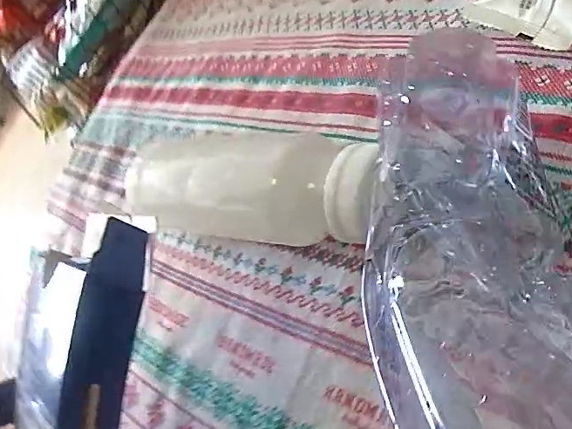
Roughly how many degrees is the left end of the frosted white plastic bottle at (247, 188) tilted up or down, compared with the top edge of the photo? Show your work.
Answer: Ends: left (125, 186); right (372, 195)
Result: 2° up
